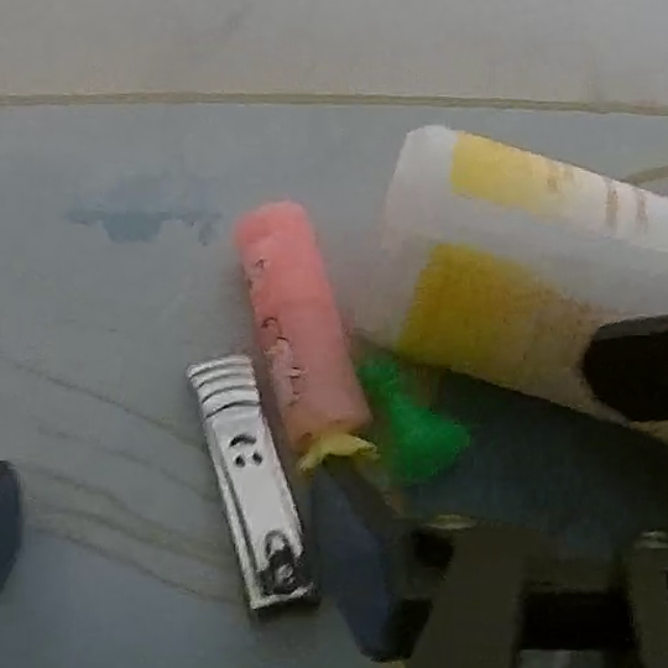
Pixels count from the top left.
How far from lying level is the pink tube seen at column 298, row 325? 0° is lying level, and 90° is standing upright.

4 degrees.

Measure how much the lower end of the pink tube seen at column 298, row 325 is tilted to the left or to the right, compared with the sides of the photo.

15 degrees right.

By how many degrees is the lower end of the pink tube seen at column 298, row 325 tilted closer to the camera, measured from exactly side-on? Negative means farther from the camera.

36

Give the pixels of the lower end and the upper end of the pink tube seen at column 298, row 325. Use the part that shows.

column 330, row 447 and column 265, row 204

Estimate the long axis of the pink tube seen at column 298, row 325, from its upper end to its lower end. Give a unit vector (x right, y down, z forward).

[0.23, 0.79, -0.57]

